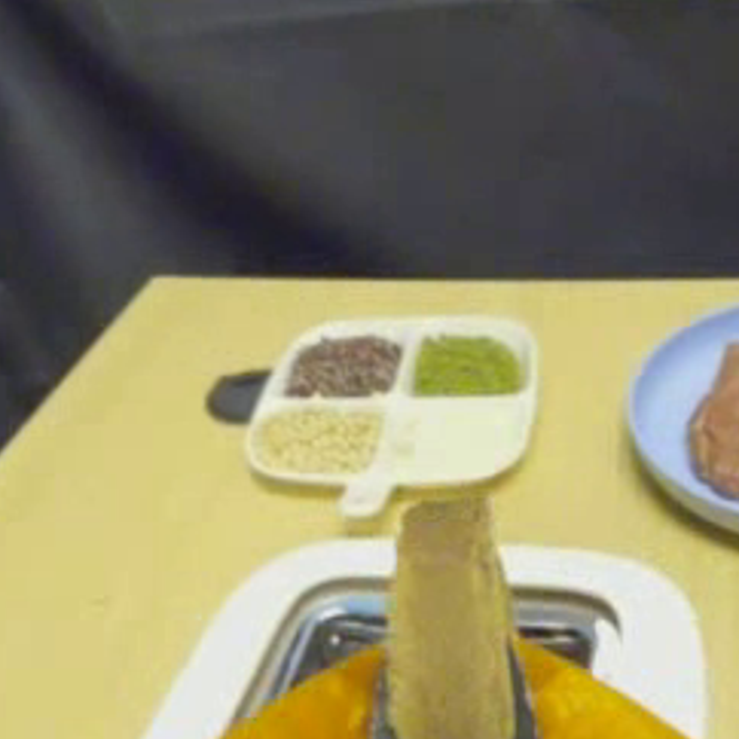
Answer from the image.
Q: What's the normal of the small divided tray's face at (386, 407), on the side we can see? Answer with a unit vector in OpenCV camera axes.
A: [-0.15, -0.80, -0.58]
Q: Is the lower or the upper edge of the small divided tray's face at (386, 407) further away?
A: The upper edge.
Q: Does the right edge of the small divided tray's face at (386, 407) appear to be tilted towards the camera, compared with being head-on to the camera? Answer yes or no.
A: Yes.
